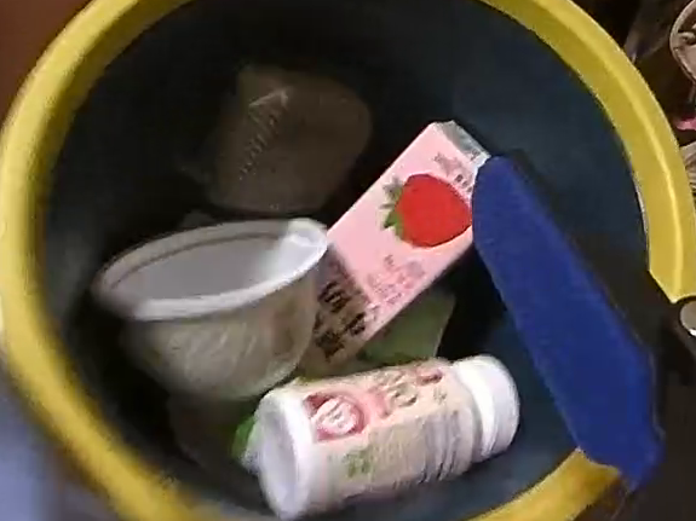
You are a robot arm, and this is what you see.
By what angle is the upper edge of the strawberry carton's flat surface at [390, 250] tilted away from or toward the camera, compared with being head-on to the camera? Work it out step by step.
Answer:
Normal (right, down, forward): (-0.35, 0.19, -0.92)
Result: toward by 11°
